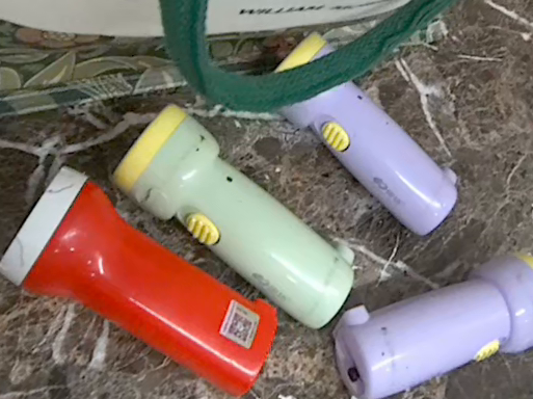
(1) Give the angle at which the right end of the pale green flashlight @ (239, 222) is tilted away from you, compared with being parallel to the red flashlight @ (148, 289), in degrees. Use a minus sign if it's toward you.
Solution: -5
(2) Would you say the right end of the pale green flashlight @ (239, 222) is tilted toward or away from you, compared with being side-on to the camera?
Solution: away
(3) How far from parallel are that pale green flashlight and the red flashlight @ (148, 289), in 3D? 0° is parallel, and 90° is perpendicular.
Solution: 8°
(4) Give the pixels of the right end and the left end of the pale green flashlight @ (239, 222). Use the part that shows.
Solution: (339, 309) and (140, 135)
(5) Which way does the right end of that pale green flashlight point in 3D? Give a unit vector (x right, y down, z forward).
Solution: [0.76, 0.63, 0.16]
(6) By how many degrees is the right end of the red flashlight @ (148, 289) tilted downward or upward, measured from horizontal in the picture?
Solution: down by 32°
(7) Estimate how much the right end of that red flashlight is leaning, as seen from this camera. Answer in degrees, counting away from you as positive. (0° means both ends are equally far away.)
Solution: 10
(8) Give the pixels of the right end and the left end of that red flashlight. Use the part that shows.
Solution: (264, 363) and (28, 212)
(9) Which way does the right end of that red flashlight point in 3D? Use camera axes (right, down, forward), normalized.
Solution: [0.81, 0.53, 0.24]
